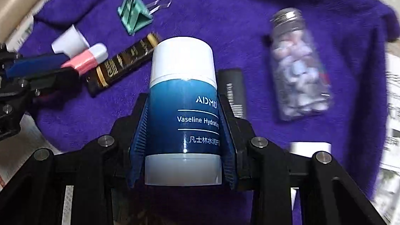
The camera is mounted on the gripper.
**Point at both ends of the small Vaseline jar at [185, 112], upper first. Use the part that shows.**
[187, 37] and [183, 186]

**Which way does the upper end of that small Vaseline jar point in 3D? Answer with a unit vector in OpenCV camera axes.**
(0.00, -0.97, 0.22)

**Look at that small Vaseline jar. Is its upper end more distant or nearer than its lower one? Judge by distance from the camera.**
more distant

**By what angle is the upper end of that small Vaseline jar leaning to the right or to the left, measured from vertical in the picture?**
1° right

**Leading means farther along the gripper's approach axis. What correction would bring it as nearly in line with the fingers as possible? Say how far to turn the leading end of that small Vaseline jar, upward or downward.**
turn it 45° down

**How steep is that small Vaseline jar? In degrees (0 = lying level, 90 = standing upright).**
6°

